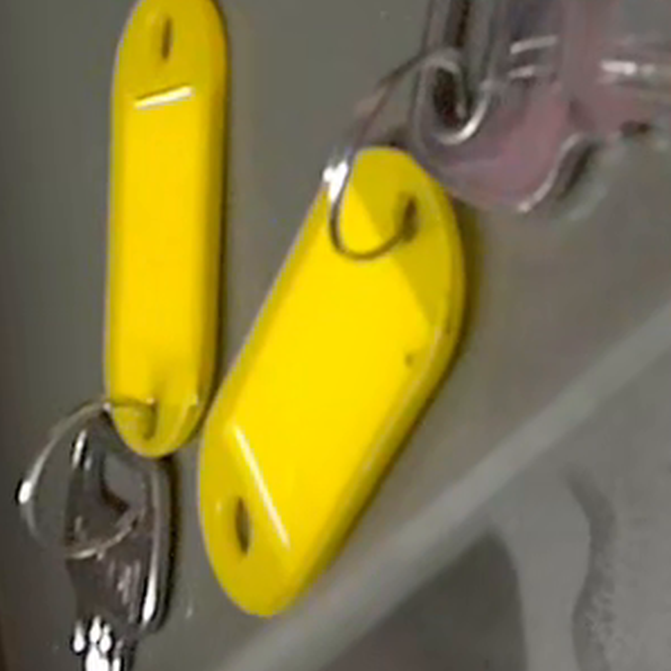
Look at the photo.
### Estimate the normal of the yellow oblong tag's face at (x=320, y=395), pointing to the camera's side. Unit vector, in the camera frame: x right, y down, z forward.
x=-0.82, y=0.06, z=-0.58

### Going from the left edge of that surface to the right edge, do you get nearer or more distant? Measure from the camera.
nearer

